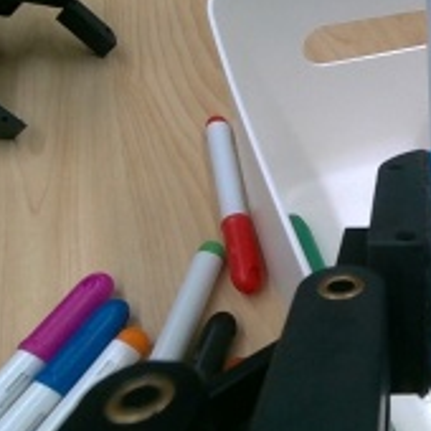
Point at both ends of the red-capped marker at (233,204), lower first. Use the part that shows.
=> (251,292) and (215,117)
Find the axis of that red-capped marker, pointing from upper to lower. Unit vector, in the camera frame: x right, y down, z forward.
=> x=0.14, y=0.77, z=-0.63
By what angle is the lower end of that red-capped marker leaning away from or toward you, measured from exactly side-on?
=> toward by 41°
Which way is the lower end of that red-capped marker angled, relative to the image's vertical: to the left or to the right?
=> right
